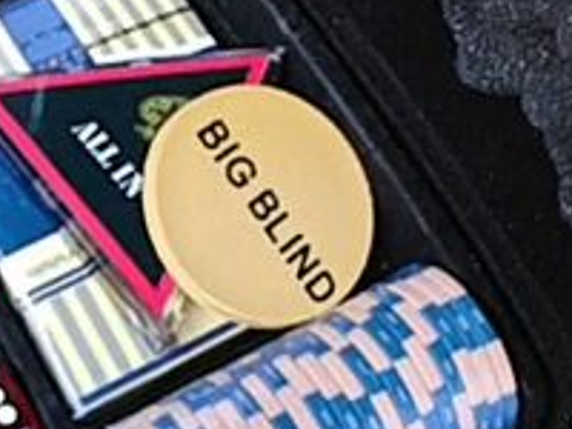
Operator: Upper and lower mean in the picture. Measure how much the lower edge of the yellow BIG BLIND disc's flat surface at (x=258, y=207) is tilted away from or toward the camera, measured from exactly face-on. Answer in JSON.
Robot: {"direction": "toward", "degrees": 15}
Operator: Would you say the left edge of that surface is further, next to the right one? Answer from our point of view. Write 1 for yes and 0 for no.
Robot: 0
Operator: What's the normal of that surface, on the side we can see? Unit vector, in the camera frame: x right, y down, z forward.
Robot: [0.44, -0.23, -0.87]
